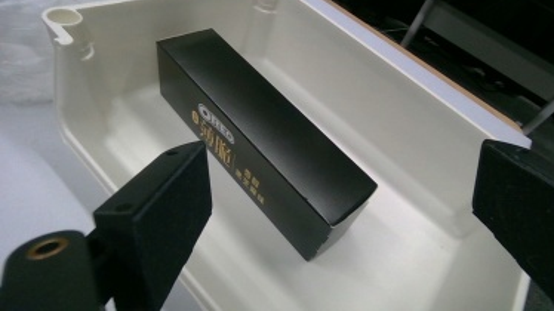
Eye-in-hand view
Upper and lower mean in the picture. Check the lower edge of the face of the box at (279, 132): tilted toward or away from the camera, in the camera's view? Toward.
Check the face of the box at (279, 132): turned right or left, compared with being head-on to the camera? Right.
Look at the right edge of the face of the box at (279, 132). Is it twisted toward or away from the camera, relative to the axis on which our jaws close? Away.
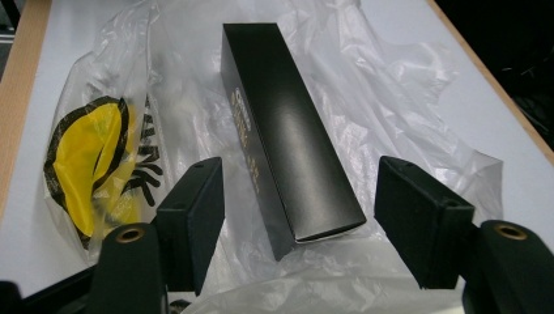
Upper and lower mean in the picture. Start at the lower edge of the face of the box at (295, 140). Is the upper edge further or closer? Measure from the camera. Further.
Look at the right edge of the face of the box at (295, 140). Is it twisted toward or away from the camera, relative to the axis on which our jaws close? Away.
